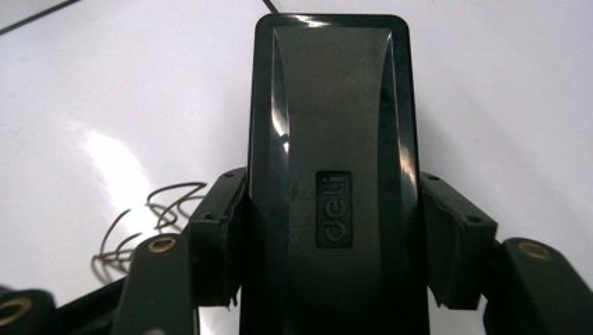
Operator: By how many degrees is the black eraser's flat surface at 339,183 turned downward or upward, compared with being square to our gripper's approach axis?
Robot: 29 degrees up.
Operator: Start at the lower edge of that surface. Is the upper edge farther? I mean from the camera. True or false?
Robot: True.
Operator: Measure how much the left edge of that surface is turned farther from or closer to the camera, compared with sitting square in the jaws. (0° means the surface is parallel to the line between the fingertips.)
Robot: 2 degrees farther.
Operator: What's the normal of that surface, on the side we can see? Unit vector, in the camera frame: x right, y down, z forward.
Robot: x=-0.03, y=-0.20, z=-0.98
